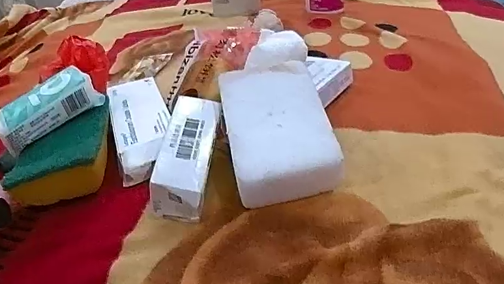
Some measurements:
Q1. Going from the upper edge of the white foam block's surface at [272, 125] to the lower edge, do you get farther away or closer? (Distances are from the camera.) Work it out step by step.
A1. Normal (right, down, forward): x=-0.13, y=-0.63, z=-0.77
Result: Closer.

